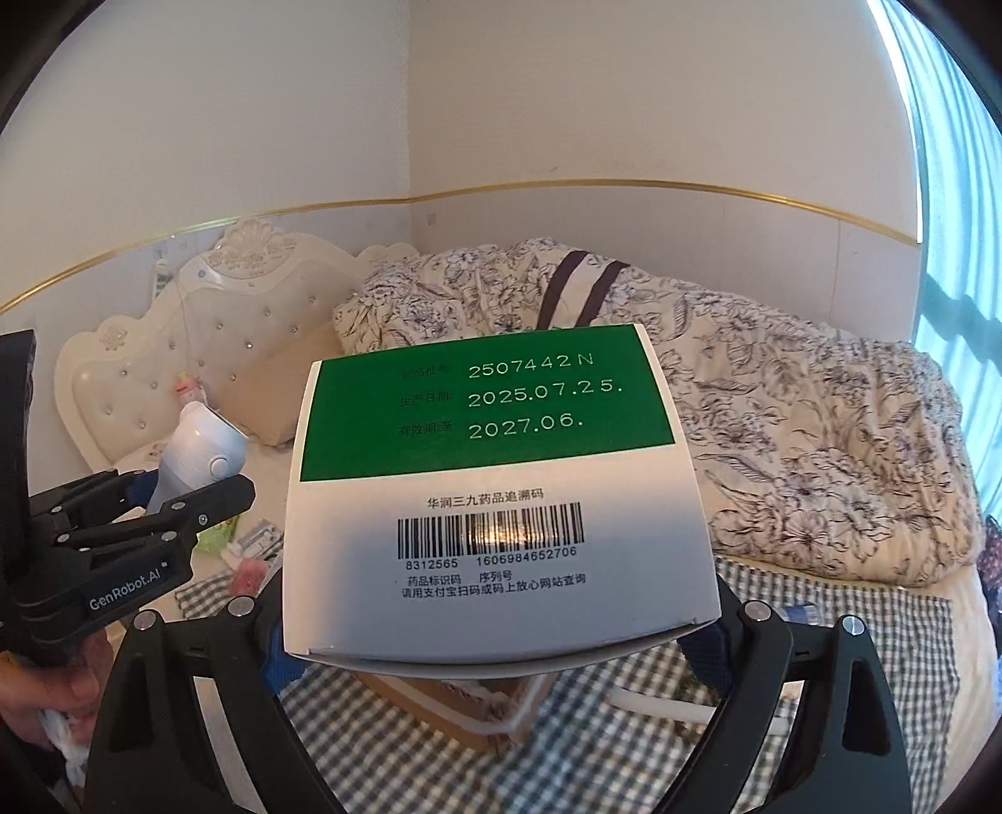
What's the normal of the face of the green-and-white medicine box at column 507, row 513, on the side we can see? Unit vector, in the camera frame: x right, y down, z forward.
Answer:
[-0.04, -0.48, -0.87]
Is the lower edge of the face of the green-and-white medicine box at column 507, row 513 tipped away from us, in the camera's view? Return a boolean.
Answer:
False
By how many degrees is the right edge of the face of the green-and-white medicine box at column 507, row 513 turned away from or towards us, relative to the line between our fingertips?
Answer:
Towards by 2 deg.
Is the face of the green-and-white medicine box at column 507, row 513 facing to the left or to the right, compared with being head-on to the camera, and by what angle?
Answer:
Left by 1 deg.
